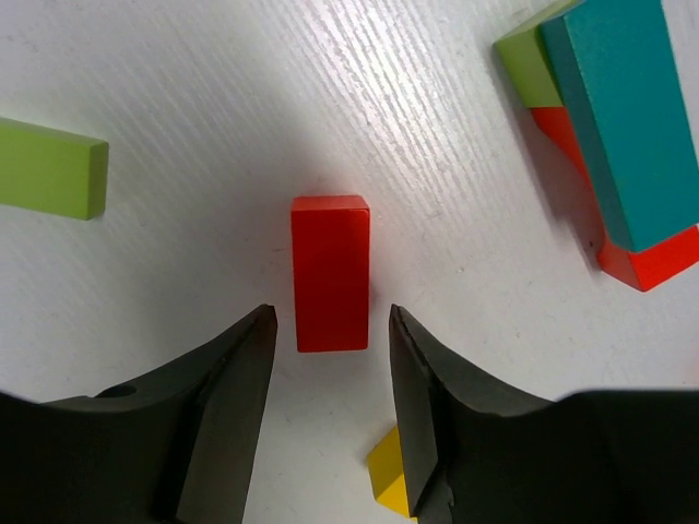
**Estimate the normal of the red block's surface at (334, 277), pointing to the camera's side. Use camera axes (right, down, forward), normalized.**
x=0.09, y=0.31, z=-0.95

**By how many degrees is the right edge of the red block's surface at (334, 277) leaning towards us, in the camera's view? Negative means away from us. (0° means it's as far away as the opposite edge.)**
-3

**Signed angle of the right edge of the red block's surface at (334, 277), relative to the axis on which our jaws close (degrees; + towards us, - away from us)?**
-5

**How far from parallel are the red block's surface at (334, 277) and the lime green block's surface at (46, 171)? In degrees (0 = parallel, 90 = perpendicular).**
1°.

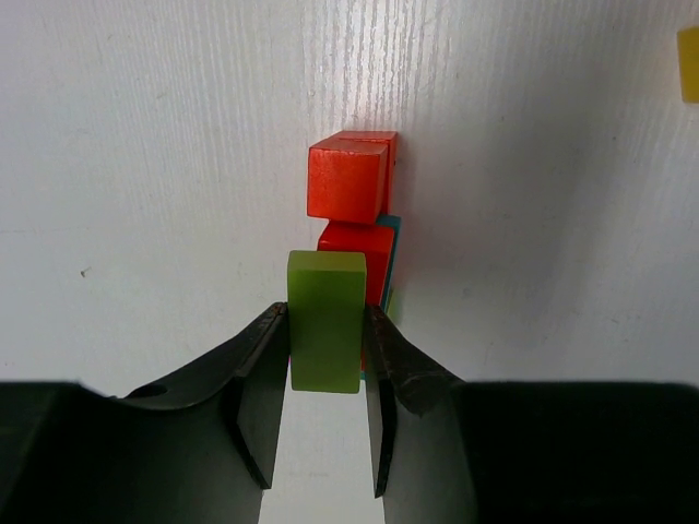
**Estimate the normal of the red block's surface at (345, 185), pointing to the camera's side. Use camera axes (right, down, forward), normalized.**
x=-0.21, y=0.36, z=-0.91

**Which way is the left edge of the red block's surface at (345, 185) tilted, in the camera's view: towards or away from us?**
Away from us.

